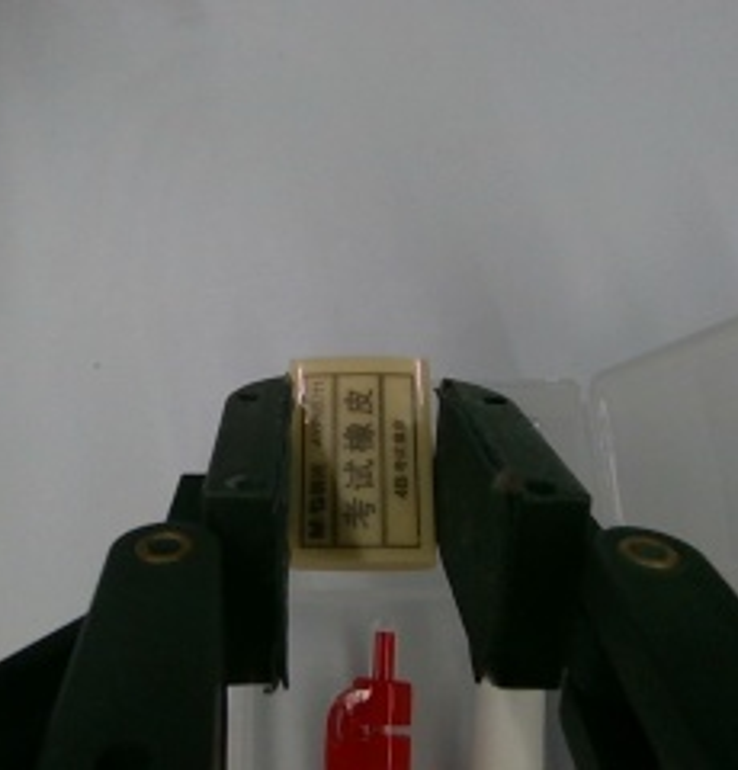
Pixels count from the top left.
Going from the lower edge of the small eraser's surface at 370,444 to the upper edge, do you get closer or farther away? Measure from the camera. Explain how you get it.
Normal (right, down, forward): [0.00, -0.24, -0.97]
Result: farther away
